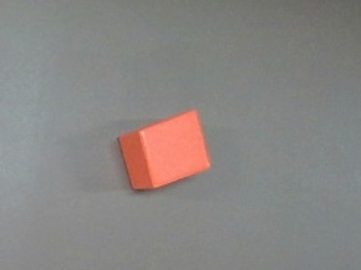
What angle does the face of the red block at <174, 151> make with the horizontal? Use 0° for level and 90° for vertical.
1 deg
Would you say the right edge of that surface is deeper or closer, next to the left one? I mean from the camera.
deeper
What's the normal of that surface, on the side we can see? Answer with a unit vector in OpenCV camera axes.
(0.42, -0.10, -0.90)
